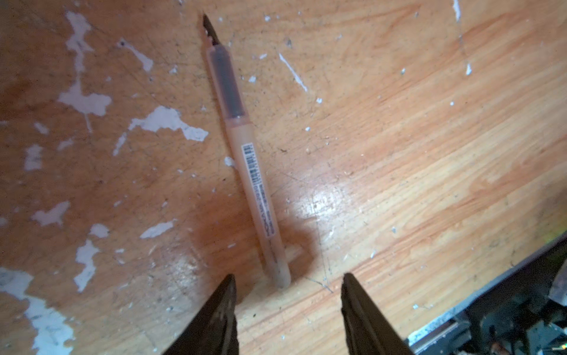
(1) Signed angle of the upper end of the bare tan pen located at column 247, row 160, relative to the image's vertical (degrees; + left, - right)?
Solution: 15
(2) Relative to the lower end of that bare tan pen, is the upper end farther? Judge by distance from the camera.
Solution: No
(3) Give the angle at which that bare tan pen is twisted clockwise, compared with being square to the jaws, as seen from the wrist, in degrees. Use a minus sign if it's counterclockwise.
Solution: -14
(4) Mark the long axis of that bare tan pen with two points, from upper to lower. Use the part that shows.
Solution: column 207, row 14 and column 283, row 288
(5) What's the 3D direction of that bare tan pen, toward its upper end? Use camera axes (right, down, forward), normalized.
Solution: (-0.24, -0.94, -0.26)
